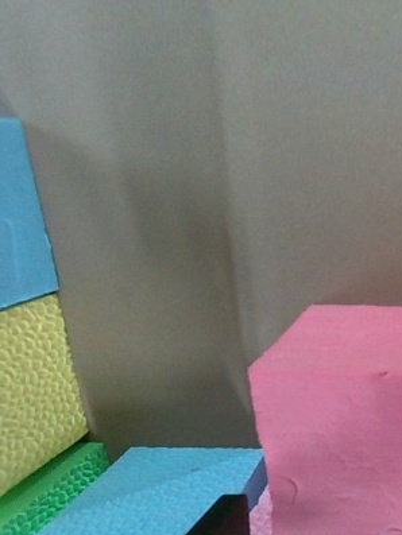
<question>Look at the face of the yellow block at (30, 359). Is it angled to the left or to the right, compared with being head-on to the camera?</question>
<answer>right</answer>
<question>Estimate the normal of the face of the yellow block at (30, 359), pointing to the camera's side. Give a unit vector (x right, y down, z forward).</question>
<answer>[0.88, 0.03, -0.47]</answer>
